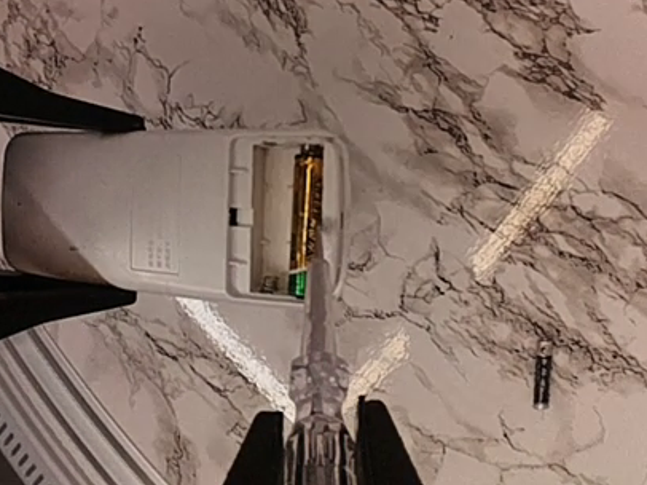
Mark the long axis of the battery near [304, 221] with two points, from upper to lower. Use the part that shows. [312, 145] and [296, 297]
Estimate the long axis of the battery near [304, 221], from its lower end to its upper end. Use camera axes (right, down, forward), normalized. [0.11, -0.99, -0.07]
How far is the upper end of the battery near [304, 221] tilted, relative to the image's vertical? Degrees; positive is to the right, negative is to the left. 6
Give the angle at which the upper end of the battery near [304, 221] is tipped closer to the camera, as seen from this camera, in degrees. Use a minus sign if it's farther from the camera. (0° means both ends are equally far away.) 2
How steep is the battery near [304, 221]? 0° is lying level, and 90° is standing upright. 4°
